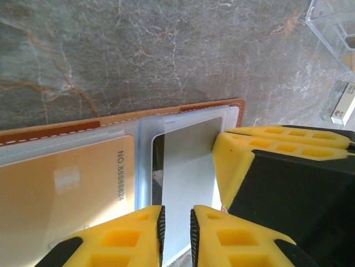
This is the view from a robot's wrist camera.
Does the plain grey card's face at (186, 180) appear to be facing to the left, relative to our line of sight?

no

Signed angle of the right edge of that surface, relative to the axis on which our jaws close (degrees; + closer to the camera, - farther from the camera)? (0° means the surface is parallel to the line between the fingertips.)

-43

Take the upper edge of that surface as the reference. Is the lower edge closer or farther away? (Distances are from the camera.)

farther away

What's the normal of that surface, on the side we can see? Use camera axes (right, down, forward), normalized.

(0.68, 0.29, -0.68)

